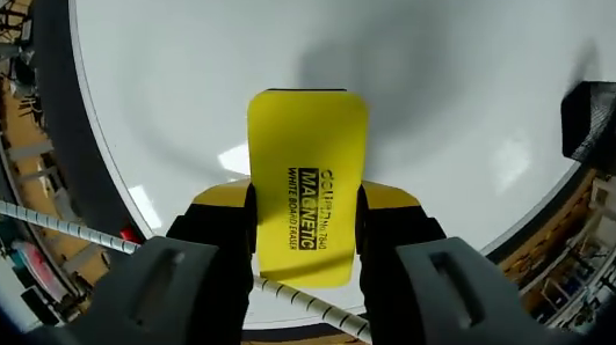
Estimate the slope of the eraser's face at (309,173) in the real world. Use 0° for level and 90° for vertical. 4 deg
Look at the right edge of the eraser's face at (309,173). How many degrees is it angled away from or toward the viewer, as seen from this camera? 0 deg
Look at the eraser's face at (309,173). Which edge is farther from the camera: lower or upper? the lower edge
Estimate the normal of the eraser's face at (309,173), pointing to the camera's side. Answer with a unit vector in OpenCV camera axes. x=-0.01, y=0.34, z=-0.94
